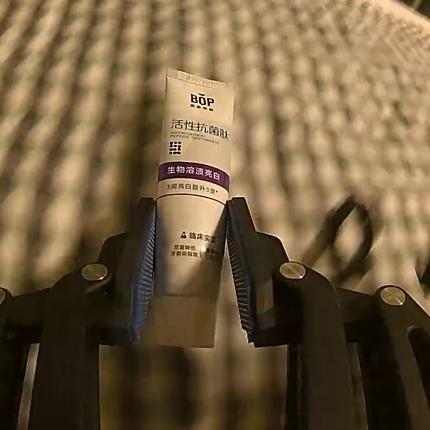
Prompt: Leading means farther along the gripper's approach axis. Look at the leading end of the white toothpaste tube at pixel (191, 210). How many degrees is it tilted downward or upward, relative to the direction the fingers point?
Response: 45° up

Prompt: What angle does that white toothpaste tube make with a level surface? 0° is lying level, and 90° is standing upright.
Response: 8°

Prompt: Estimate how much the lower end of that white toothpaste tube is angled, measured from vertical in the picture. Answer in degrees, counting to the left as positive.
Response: 4

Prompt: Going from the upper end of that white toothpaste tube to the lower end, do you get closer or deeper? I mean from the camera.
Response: Closer

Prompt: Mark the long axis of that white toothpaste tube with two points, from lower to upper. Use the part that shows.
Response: (182, 347) and (200, 71)

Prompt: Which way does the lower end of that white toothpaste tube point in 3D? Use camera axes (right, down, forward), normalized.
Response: x=-0.04, y=0.97, z=-0.24

